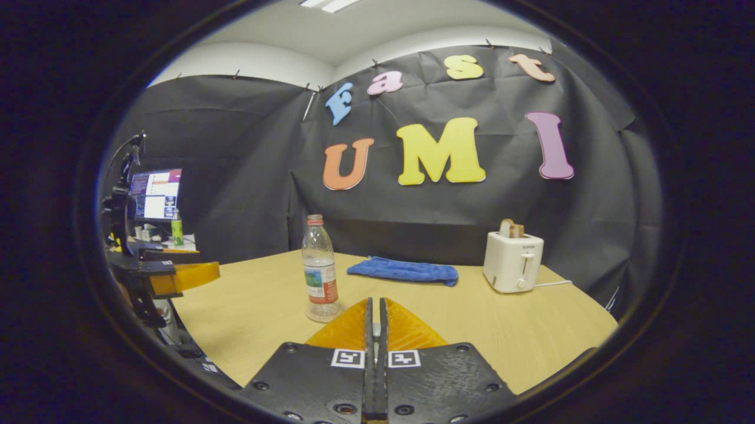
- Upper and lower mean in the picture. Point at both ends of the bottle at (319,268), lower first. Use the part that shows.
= (328,322) and (315,214)
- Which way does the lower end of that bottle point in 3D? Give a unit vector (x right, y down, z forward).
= x=0.06, y=0.99, z=-0.10
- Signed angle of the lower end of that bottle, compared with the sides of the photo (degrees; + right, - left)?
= 7
